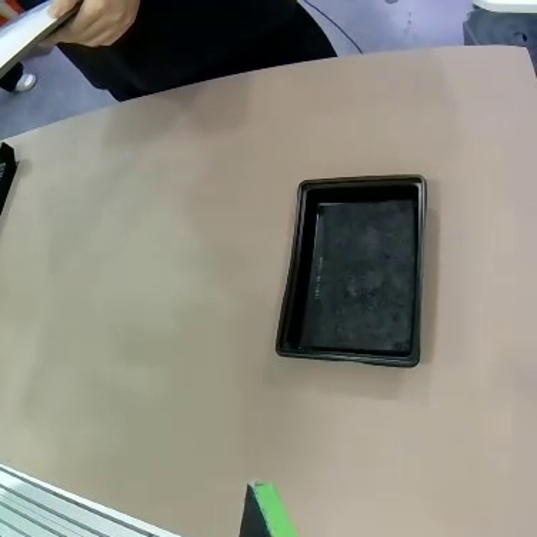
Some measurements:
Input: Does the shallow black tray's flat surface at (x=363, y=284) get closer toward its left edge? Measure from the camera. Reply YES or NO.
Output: NO
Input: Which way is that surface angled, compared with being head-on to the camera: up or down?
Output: up
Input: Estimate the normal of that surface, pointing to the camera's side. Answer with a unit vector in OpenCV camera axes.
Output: (-0.38, -0.41, -0.83)
